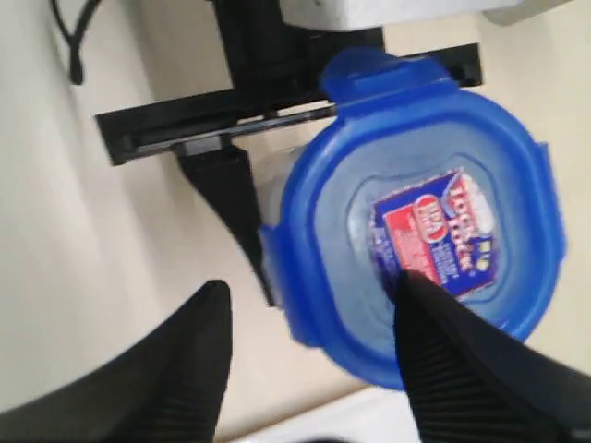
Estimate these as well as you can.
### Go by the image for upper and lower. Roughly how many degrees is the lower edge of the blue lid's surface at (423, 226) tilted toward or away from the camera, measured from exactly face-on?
Away from the camera by 7 deg

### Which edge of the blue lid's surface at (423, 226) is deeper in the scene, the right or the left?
The right edge

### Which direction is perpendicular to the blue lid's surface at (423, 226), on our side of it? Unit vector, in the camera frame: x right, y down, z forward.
x=0.32, y=0.09, z=-0.94

